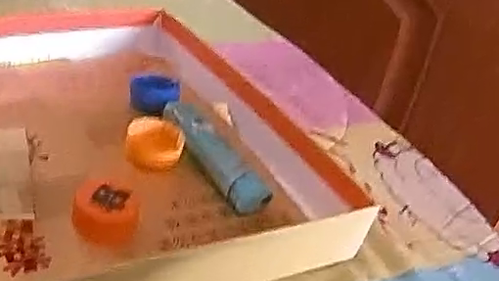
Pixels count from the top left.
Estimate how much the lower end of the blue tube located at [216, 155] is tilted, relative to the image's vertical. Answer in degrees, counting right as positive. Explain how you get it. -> Ends: lower [258, 211]; upper [172, 100]
Result: 38
